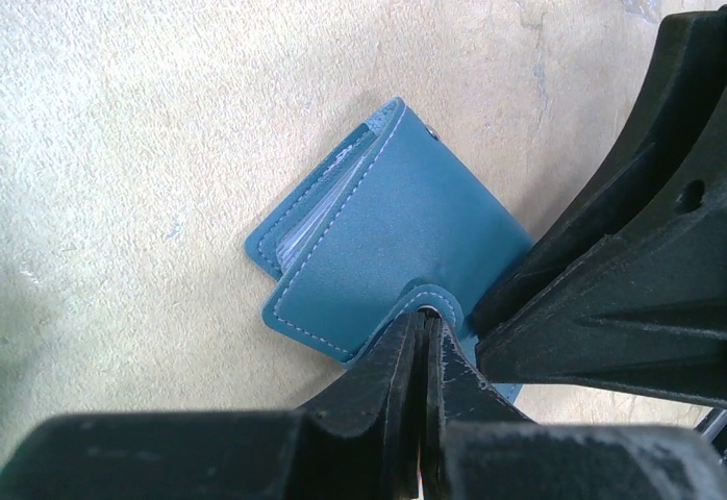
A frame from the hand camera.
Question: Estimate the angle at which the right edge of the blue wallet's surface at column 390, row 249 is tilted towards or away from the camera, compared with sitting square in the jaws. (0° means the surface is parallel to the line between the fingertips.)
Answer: away by 31°

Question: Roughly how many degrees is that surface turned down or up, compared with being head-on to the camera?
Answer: down by 8°

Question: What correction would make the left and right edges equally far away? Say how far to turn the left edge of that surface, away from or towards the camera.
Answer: turn it away from the camera by 25°

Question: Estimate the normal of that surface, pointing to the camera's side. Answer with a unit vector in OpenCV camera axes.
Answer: (0.36, 0.12, -0.92)

